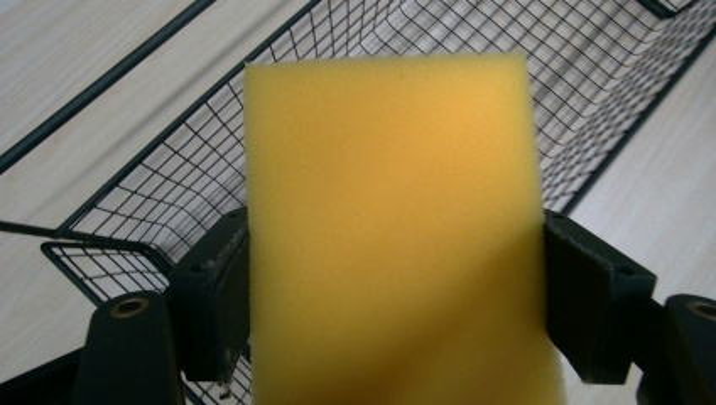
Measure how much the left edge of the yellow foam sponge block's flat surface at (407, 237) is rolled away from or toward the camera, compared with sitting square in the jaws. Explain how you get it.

Normal (right, down, forward): (0.05, -0.04, -1.00)
Line between the fingertips: (1.00, 0.01, 0.00)
Result: toward by 3 degrees

